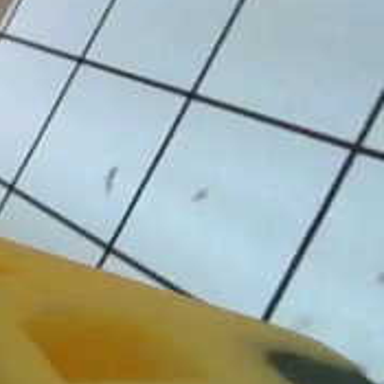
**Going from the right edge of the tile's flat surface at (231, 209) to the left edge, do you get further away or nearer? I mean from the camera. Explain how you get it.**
Normal (right, down, forward): x=-0.60, y=-0.37, z=-0.71
Result: Further away.

